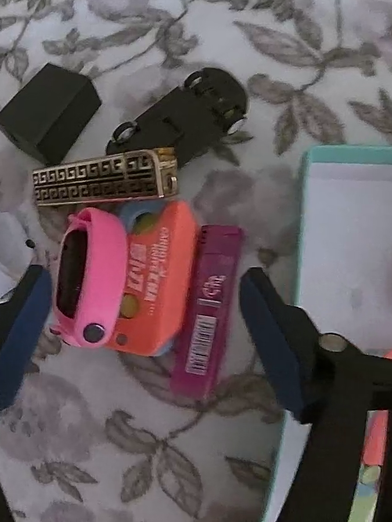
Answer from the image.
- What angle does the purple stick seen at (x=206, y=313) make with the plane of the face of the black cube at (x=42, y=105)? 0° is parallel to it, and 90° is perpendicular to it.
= 5°
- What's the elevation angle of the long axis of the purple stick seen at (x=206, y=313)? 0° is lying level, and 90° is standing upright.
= 1°
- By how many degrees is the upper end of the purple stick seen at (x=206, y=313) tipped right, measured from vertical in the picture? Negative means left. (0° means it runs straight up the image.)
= 10
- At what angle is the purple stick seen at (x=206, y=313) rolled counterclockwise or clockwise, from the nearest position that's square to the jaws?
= 14° clockwise
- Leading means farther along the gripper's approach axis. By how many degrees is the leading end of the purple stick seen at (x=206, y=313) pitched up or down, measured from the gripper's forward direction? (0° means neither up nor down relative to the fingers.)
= 55° up
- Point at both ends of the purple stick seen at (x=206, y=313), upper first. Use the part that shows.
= (x=220, y=224) and (x=188, y=402)
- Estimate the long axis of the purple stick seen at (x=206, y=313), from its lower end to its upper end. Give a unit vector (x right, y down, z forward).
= [0.16, -0.98, 0.14]
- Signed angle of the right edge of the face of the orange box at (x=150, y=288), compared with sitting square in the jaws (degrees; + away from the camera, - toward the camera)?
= -17
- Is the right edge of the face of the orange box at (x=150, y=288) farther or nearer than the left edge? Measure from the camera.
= nearer
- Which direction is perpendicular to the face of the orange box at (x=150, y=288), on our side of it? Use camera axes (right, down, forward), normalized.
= [-0.14, -0.17, -0.97]
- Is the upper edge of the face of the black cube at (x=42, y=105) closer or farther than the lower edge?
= farther
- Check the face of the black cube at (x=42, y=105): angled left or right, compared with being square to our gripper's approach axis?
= left
